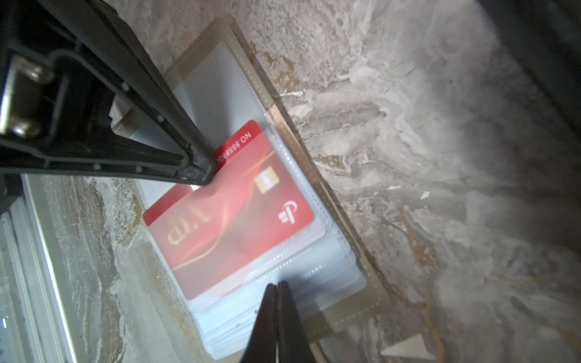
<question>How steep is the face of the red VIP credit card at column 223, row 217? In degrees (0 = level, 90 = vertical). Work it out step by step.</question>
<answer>Normal (right, down, forward): (-0.21, 0.00, -0.98)
Up: (-0.27, 0.00, -0.96)
Result: 4°.</answer>
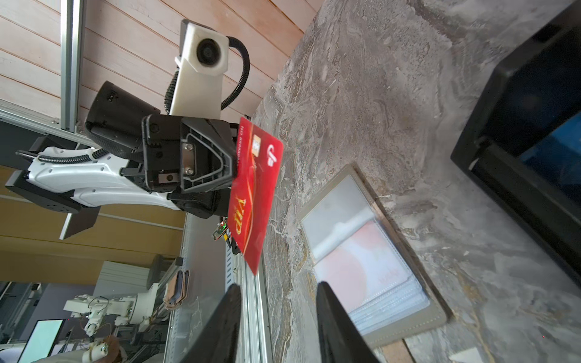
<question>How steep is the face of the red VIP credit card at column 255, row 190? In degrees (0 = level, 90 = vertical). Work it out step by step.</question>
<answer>Normal (right, down, forward): (-0.80, 0.04, -0.60)
Up: (-0.76, -0.29, -0.57)
Result: 19°.</answer>
